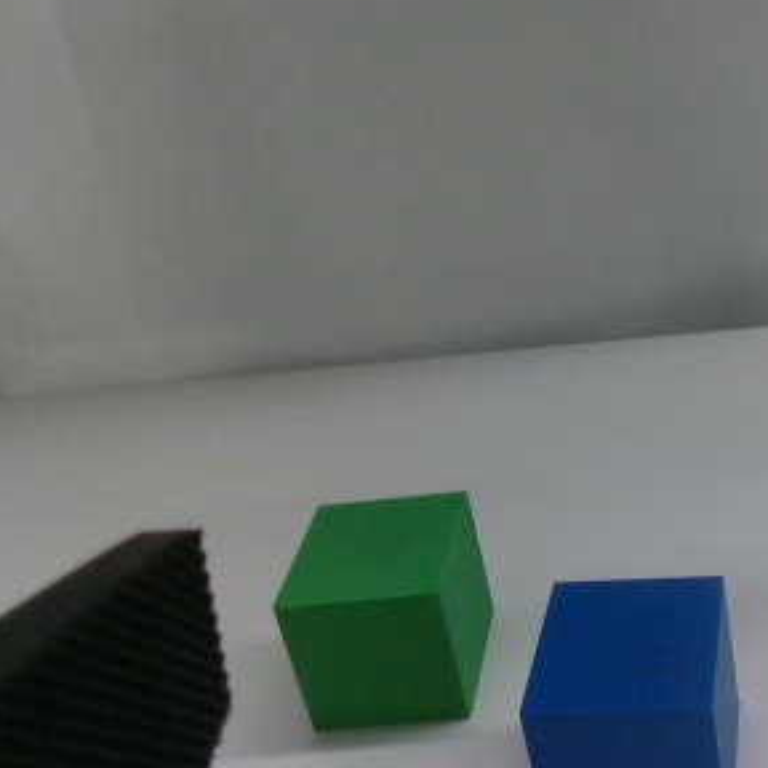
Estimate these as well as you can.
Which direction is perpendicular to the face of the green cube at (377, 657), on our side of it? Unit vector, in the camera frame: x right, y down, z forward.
(-0.18, 0.52, -0.84)
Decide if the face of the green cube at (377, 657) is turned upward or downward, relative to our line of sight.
downward
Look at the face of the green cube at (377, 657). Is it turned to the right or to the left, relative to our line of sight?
to the left
